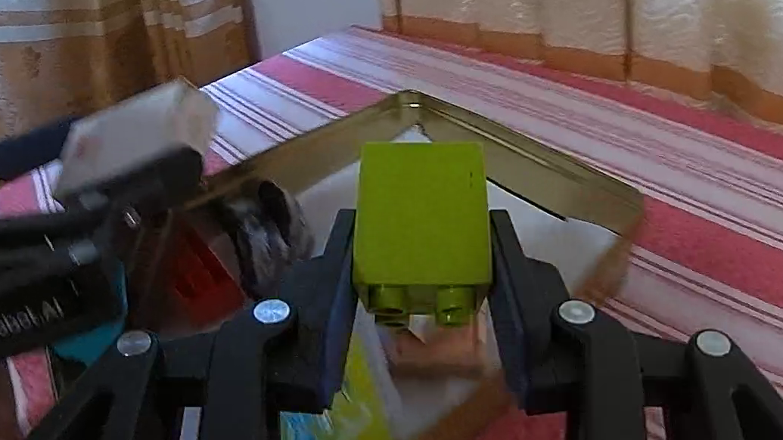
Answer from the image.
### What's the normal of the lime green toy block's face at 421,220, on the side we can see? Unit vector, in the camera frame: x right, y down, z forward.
(-0.06, -0.38, -0.92)

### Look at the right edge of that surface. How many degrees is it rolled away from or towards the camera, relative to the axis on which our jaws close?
Towards the camera by 1°.

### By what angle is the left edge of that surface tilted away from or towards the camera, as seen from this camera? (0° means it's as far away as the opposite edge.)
0°.

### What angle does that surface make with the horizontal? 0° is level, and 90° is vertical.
26°.

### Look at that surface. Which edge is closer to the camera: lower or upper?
The lower edge.

